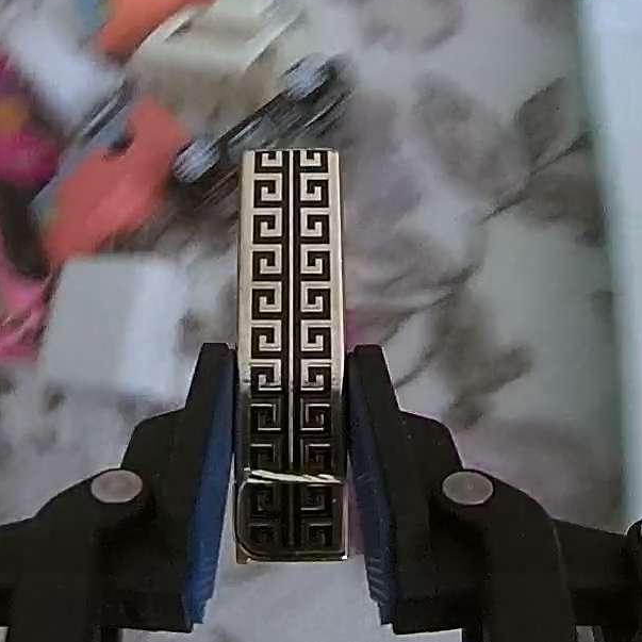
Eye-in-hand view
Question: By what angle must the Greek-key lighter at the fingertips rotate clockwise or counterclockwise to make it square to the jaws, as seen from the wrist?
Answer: Turn it 2° counterclockwise

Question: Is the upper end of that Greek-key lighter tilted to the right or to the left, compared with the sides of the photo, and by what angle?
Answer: 2° to the right

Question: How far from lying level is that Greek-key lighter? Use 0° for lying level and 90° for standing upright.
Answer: 5°

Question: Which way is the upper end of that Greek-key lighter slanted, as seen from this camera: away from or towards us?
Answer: Away from us

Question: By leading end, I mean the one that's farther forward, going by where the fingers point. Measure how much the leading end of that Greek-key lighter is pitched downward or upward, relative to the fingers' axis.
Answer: 52° upward

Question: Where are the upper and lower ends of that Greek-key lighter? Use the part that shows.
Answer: column 295, row 138 and column 283, row 563

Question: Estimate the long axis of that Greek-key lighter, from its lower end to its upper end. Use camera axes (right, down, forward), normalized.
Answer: [0.01, -0.98, 0.21]

